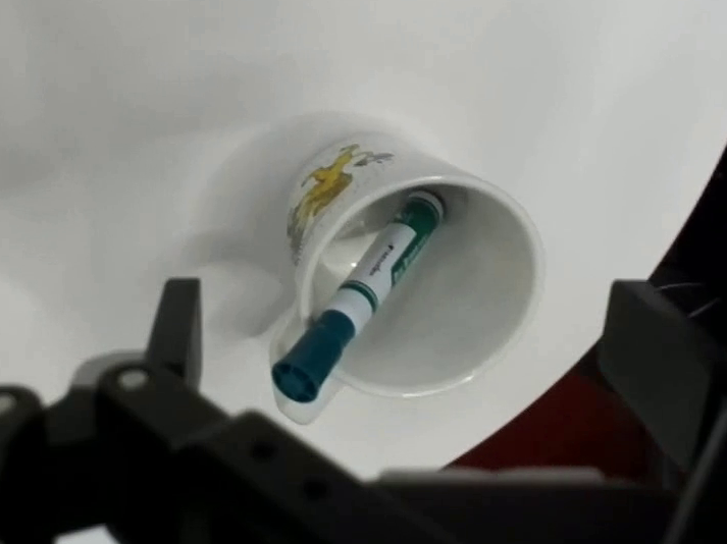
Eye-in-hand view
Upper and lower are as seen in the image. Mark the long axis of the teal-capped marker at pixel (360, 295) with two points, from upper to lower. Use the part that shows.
(435, 194) and (285, 396)
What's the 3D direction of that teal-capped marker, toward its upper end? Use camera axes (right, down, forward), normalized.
x=0.41, y=-0.53, z=0.74
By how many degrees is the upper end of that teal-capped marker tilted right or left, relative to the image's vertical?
right by 37°
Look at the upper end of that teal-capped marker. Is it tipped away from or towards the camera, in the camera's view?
away
